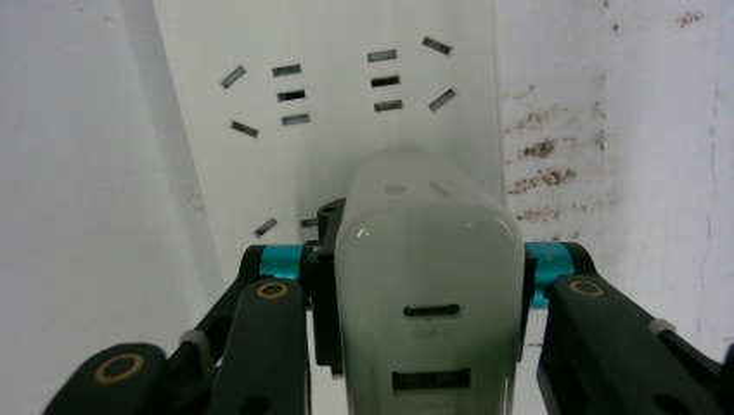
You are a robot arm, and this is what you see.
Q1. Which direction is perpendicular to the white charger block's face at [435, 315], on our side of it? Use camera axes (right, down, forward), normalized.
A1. (0.02, 0.28, -0.96)

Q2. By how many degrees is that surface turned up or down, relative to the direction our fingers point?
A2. up by 2°

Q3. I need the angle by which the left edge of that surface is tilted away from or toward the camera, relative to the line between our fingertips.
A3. toward by 1°

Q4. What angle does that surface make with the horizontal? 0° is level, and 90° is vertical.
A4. 2°

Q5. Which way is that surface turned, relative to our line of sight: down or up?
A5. down

